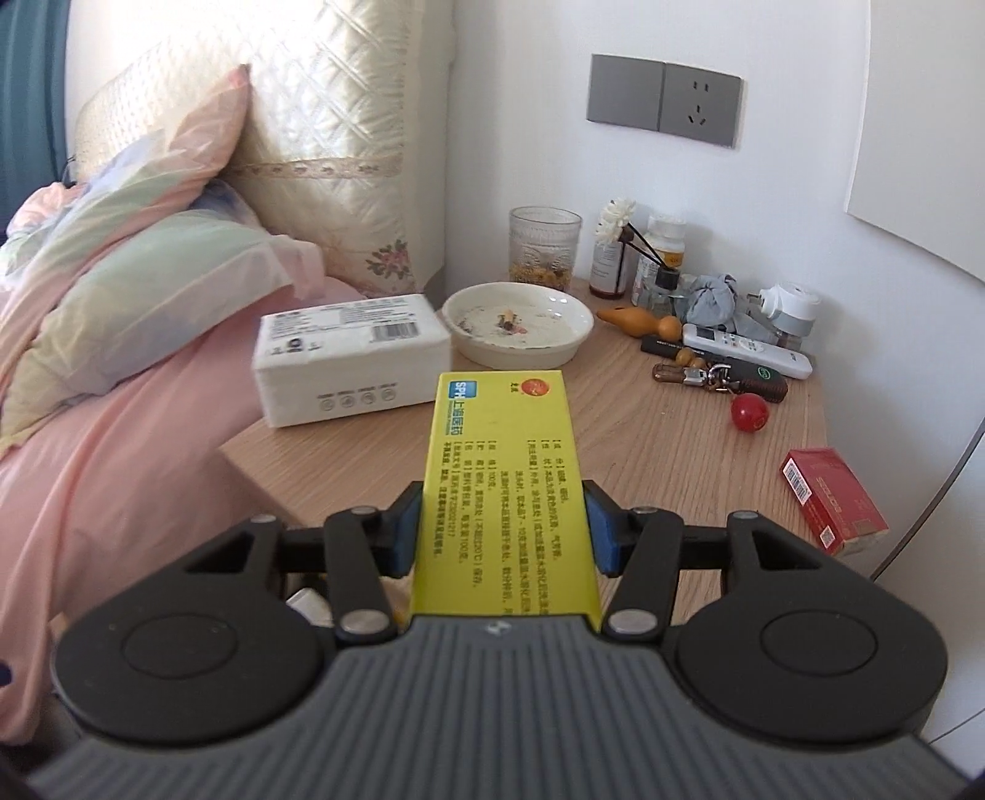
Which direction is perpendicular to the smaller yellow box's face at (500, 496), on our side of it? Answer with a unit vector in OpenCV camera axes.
x=-0.05, y=-0.74, z=-0.67
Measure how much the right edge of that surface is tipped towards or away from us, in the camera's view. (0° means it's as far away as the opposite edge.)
towards by 2°
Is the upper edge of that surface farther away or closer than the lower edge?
farther away
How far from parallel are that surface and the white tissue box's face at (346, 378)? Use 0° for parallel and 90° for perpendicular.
84°
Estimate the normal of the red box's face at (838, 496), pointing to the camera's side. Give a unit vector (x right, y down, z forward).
x=0.07, y=-0.80, z=-0.60
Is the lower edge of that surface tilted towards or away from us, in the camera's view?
towards
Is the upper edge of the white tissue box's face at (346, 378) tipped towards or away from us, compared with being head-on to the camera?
towards
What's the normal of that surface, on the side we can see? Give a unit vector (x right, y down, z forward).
x=0.36, y=0.53, z=-0.77
